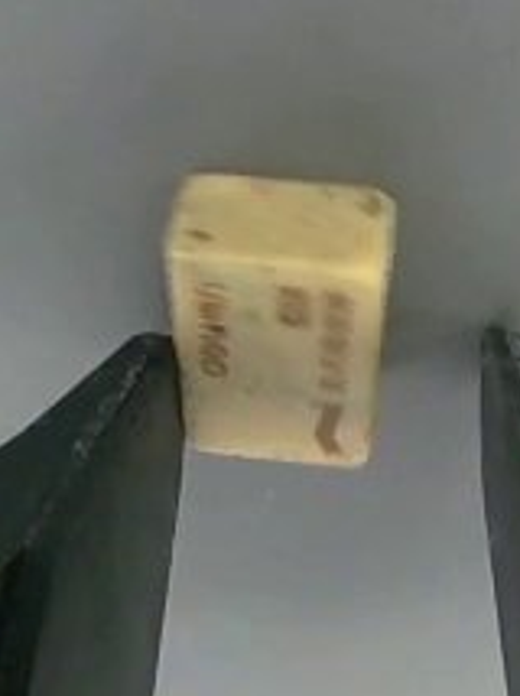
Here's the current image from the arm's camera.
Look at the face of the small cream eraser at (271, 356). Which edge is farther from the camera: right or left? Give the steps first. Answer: Normal (right, down, forward): [-0.17, 0.73, -0.67]
Result: left
